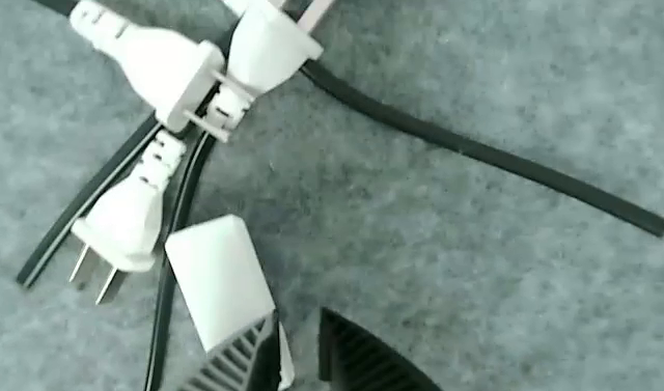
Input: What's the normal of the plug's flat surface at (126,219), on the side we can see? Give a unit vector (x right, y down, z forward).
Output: (0.03, -0.06, -1.00)
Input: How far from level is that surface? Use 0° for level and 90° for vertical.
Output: 3 degrees
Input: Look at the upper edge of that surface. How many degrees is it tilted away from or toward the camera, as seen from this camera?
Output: 0 degrees
